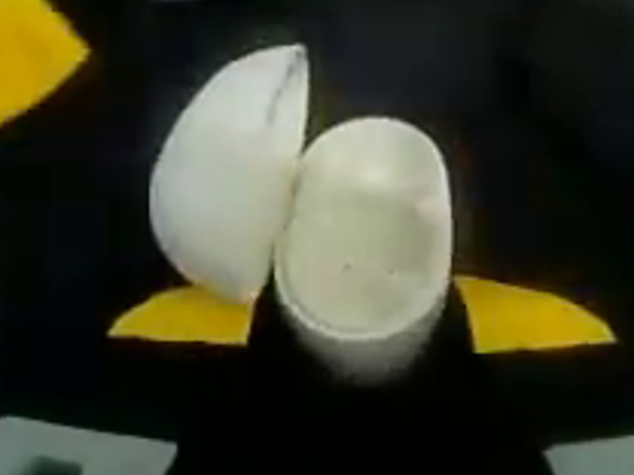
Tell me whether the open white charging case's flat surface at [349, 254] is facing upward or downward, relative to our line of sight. up
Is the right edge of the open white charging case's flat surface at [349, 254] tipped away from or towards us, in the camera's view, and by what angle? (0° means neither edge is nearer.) away by 7 degrees
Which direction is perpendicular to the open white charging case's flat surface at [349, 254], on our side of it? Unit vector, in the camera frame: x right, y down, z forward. (0.06, -0.70, -0.72)
